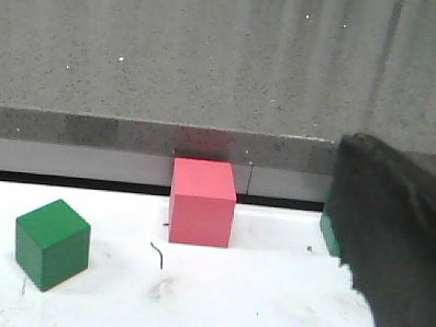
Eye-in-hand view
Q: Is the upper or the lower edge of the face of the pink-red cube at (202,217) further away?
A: the lower edge
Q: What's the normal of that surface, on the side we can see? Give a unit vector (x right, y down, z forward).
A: [0.06, 0.59, -0.80]
